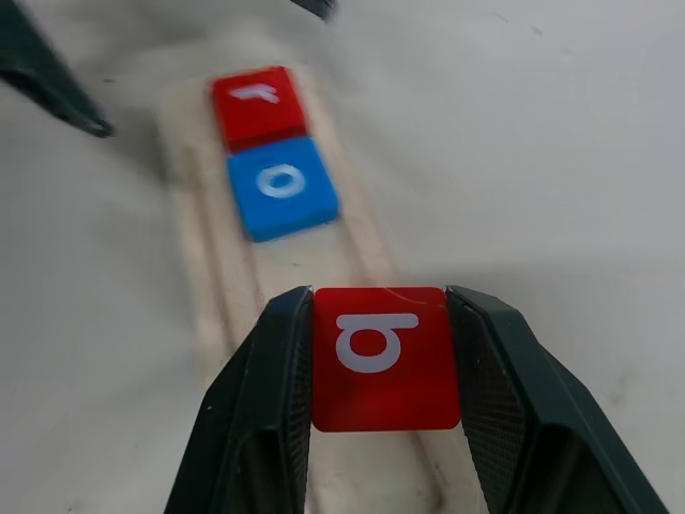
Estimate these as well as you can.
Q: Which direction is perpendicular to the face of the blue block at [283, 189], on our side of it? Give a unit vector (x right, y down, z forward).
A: x=0.04, y=-0.44, z=-0.90
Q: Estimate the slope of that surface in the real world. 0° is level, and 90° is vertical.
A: 0 degrees
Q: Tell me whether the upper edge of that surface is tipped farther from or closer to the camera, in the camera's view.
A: farther
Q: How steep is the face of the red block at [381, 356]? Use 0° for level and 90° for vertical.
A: 5 degrees
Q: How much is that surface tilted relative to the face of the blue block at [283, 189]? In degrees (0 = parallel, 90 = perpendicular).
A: 5 degrees
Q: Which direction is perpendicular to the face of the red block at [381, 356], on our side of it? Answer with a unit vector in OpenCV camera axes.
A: x=0.02, y=-0.35, z=-0.93
